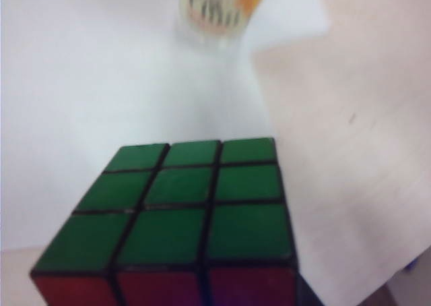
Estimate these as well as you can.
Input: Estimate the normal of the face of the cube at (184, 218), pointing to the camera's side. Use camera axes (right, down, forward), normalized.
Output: x=-0.15, y=-0.87, z=-0.47
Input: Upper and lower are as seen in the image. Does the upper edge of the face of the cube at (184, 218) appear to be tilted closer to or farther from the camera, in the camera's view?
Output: farther from the camera
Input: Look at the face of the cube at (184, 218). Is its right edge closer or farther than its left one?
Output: closer
